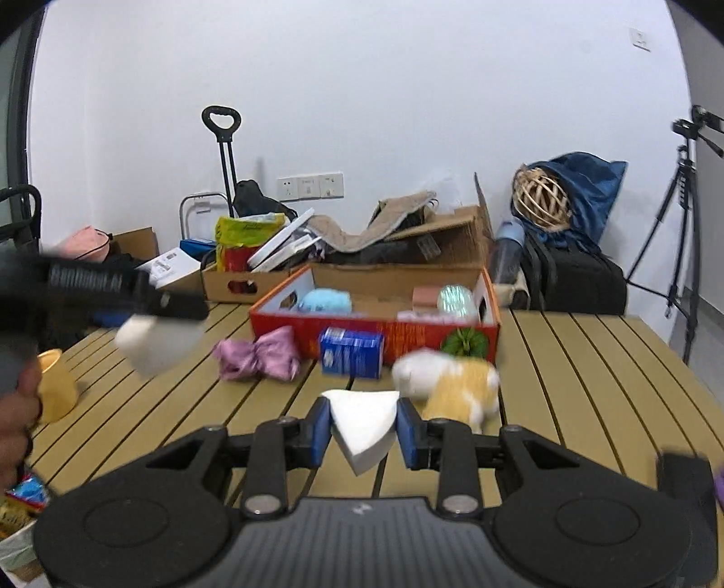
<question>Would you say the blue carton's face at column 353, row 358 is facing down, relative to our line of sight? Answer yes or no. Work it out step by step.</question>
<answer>Normal (right, down, forward): (-0.23, 0.34, -0.91)
Result: Yes.</answer>
